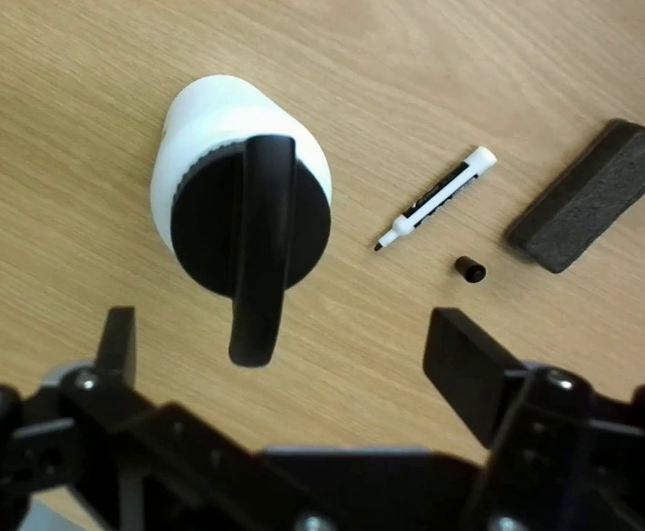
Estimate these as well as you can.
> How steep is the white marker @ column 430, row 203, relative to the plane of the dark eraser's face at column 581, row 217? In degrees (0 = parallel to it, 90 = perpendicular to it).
2 deg
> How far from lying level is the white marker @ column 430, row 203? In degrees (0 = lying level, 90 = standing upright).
2 deg
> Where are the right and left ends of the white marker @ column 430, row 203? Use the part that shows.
column 490, row 152 and column 374, row 249
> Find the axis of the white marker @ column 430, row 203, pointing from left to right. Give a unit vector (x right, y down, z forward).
[0.74, -0.66, -0.16]
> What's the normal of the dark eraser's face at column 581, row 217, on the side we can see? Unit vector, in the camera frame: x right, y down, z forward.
[0.21, 0.38, -0.90]
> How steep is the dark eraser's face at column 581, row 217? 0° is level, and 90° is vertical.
2 deg
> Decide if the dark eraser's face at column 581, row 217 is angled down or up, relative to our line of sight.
Down
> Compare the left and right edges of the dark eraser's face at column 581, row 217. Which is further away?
The right edge
